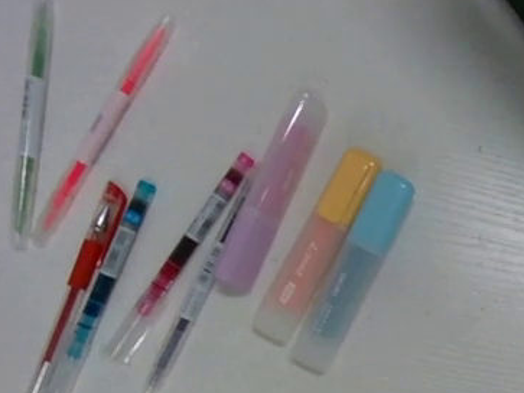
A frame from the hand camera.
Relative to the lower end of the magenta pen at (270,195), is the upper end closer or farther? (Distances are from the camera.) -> farther
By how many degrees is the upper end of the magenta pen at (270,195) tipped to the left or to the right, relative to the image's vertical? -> to the right by 24 degrees
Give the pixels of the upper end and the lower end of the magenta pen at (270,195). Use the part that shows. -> (315,94) and (227,291)
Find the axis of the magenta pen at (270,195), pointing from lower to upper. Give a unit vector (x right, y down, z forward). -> (0.42, -0.89, 0.19)
